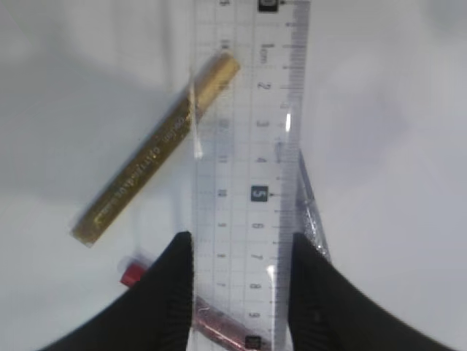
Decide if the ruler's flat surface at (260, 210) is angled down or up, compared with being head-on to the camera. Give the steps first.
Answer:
Normal (right, down, forward): x=-0.10, y=0.28, z=-0.96
Result: Down.
